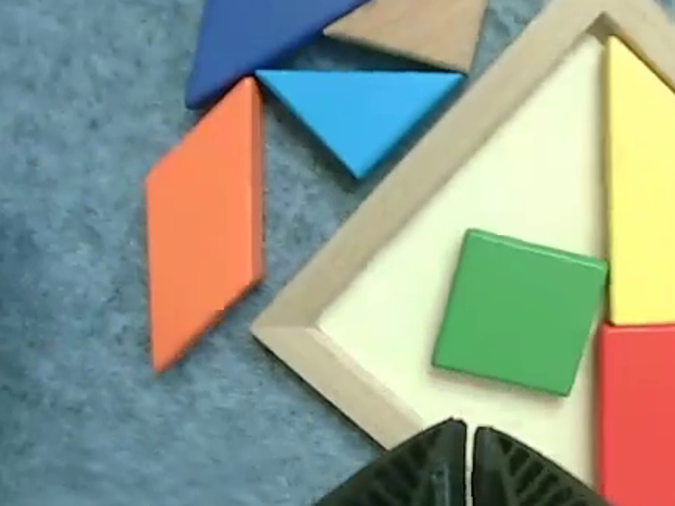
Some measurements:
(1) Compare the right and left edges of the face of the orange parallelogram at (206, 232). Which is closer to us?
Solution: Right.
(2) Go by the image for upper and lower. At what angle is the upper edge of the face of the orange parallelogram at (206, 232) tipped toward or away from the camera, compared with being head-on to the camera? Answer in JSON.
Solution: {"direction": "toward", "degrees": 3}
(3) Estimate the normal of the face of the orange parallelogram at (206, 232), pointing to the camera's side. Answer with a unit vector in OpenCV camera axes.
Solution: (-0.24, 0.07, -0.97)
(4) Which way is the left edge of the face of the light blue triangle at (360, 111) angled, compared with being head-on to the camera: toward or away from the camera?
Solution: Away.
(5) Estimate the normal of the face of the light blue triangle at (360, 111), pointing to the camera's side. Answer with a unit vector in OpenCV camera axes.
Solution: (-0.20, 0.03, -0.98)
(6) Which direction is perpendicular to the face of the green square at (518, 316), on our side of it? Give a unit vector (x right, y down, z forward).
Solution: (-0.26, 0.05, -0.96)
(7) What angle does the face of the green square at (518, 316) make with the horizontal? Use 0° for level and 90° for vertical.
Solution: 2 degrees.
